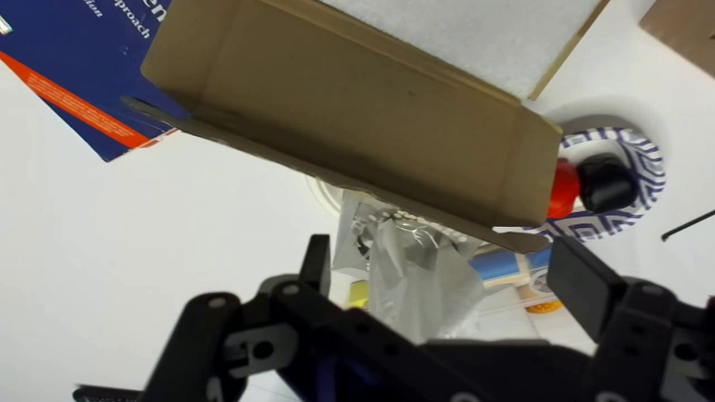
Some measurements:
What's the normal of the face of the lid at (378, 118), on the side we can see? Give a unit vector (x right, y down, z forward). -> (0.24, -0.12, -0.96)
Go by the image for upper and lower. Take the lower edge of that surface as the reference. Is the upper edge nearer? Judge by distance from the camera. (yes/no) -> No
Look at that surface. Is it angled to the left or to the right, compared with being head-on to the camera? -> Right
